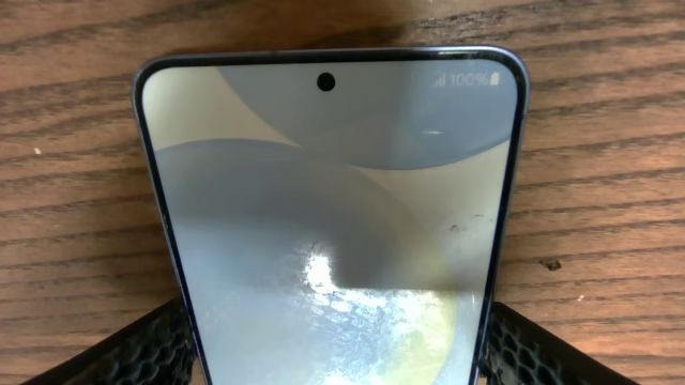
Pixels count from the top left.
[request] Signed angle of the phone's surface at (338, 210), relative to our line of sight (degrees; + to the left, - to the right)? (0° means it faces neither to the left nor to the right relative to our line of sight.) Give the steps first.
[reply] Normal (right, down, forward): x=-0.02, y=0.38, z=-0.92
Result: 2
